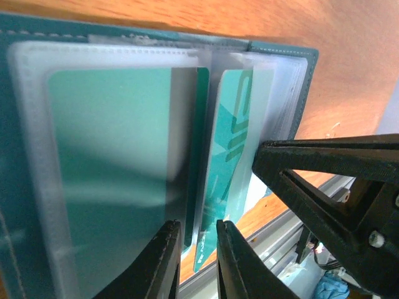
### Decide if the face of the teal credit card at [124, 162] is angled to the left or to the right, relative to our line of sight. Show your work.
Normal (right, down, forward): [0.71, 0.38, -0.59]
Result: to the right

